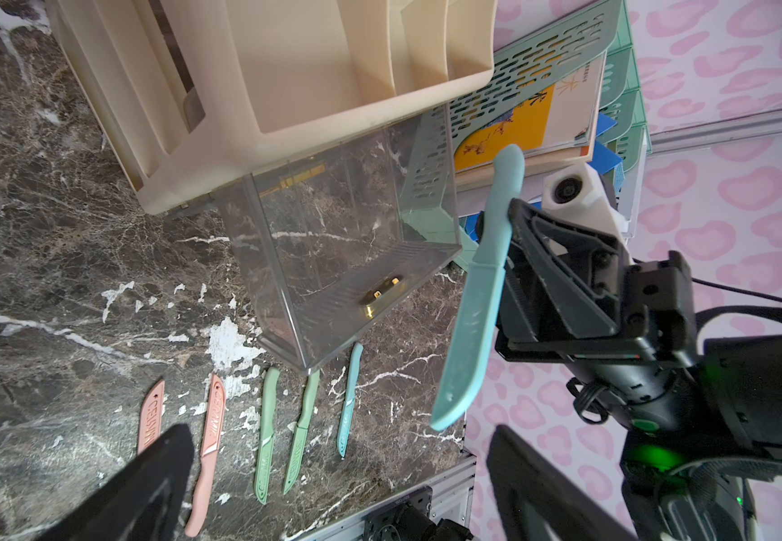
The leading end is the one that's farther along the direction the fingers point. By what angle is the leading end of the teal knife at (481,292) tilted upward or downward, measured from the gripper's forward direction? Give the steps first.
Ends: upper (514,144); lower (450,436)
Axis, lower to upper (right, down, forward): [0.31, -0.84, 0.44]
Fingers: [-0.15, -0.45, 0.88]
Result: 39° upward.
